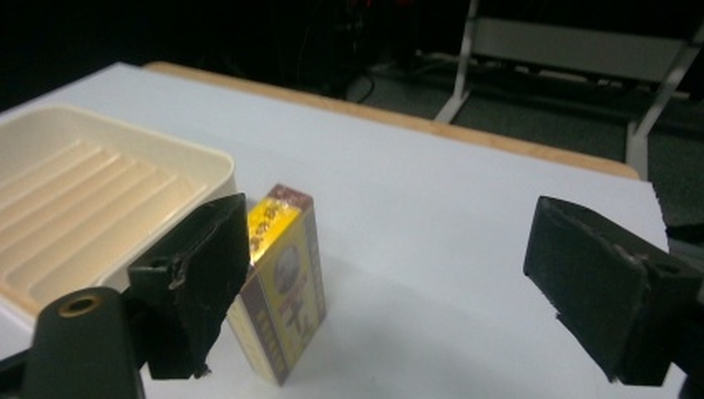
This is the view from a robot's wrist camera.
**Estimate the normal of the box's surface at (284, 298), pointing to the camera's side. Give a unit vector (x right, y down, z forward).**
x=0.87, y=0.34, z=-0.36

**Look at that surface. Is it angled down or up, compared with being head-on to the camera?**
down

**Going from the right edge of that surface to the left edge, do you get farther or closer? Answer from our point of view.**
closer

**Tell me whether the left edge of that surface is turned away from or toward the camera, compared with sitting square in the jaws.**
toward

